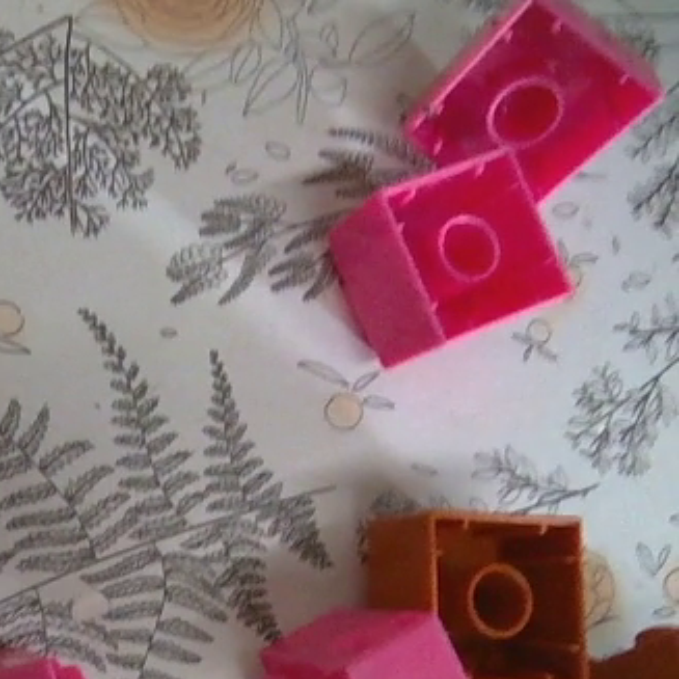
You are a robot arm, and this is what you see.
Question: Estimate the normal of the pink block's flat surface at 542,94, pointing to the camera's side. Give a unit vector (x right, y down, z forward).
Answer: (-0.15, 0.34, -0.93)

